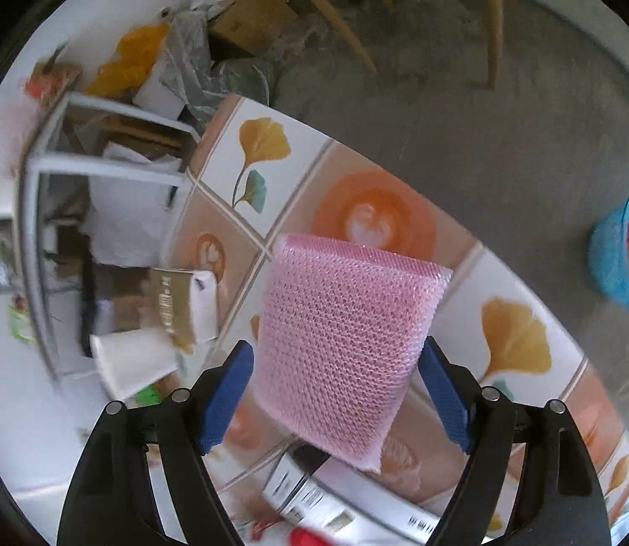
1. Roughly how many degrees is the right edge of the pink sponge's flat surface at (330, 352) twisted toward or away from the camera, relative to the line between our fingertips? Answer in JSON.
{"direction": "toward", "degrees": 25}
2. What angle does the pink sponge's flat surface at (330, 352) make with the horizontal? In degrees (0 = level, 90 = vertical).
6 degrees
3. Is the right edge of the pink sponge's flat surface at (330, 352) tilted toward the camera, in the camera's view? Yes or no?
yes
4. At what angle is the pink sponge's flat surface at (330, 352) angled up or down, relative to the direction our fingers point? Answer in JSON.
{"direction": "up", "degrees": 15}
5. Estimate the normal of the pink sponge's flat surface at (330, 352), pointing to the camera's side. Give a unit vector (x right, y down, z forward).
[-0.48, -0.01, -0.87]
